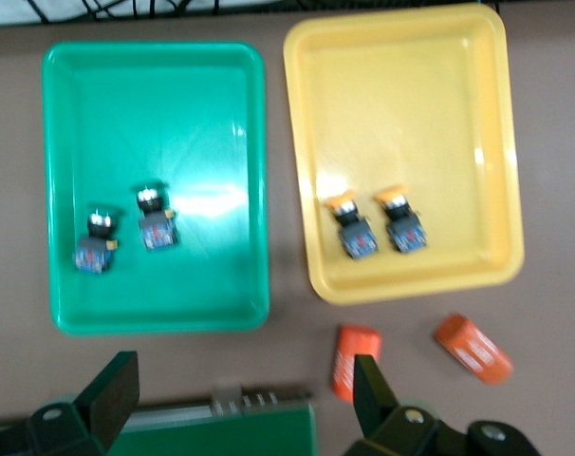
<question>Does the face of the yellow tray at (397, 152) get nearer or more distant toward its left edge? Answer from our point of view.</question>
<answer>Nearer.</answer>
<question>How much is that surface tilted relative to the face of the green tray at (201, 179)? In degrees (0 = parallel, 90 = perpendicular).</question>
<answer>1 degree.</answer>
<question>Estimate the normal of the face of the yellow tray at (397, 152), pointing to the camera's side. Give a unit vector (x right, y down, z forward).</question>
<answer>[0.09, 0.03, -1.00]</answer>
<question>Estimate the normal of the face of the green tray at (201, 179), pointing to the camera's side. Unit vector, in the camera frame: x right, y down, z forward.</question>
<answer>[0.09, 0.02, -1.00]</answer>
